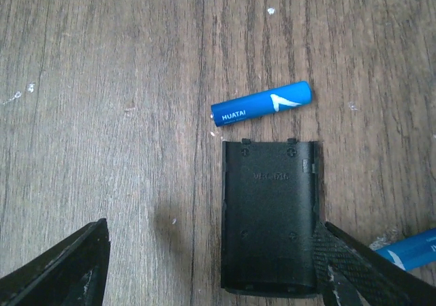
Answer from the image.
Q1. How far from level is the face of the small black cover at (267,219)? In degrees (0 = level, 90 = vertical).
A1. 3°.

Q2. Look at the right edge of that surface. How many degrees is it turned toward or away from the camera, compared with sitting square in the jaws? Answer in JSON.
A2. {"direction": "toward", "degrees": 9}

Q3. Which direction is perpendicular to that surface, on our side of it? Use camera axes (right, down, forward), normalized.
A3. [-0.16, -0.11, -0.98]

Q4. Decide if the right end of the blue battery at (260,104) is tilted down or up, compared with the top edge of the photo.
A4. Up.

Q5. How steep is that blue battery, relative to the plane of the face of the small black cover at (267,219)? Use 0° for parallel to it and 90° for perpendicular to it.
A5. 3°.

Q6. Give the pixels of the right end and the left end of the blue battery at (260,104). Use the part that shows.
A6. (311,92) and (212,116)

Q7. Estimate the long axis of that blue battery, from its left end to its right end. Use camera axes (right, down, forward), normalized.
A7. [0.97, -0.23, -0.09]

